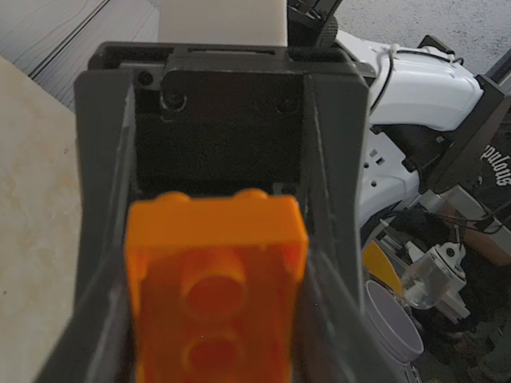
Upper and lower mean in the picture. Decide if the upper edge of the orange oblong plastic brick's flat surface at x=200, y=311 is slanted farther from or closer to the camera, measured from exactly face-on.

Closer to the camera.

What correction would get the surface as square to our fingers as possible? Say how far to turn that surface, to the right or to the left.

Turn it 3° to the left.

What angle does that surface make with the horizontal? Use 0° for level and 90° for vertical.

85°.

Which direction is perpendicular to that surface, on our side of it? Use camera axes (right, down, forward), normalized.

(0.15, 0.50, -0.85)

